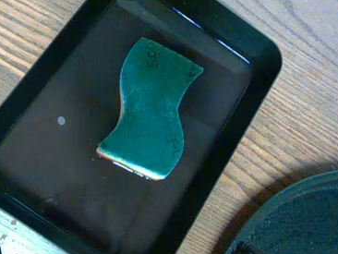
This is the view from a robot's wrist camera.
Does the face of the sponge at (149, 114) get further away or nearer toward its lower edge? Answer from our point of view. nearer
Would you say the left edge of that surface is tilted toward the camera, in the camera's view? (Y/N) Y
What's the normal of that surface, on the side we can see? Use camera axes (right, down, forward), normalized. [0.28, -0.19, -0.94]
